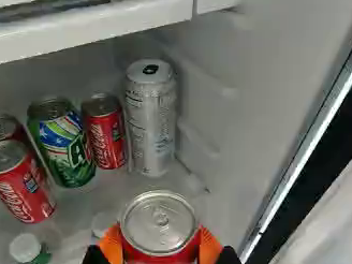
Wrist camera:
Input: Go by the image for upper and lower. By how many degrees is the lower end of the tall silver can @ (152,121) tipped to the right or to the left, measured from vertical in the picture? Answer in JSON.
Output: {"direction": "none", "degrees": 0}
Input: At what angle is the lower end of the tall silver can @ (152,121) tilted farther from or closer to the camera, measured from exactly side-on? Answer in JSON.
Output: {"direction": "farther", "degrees": 32}
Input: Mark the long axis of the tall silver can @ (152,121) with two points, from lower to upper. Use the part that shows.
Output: (152,176) and (151,59)
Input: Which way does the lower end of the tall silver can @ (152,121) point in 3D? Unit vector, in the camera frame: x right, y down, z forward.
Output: [-0.06, 0.84, 0.54]
